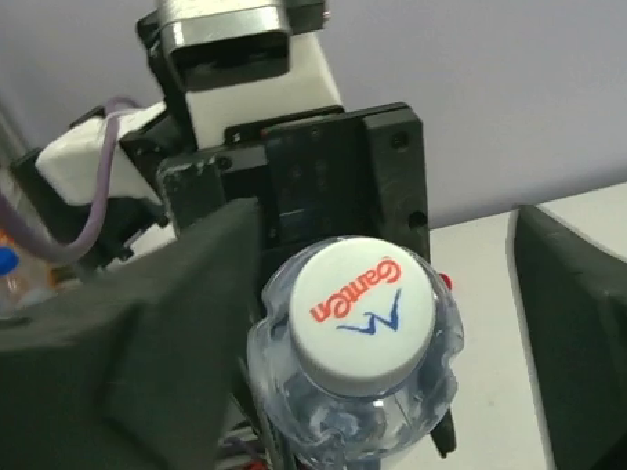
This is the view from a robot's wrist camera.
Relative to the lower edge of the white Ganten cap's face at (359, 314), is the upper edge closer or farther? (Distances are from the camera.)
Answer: Farther.
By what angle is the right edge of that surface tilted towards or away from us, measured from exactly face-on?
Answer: 3° towards.
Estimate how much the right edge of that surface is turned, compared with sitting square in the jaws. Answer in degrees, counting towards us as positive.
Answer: 0
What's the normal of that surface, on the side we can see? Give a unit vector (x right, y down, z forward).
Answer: [-0.12, -0.32, -0.94]
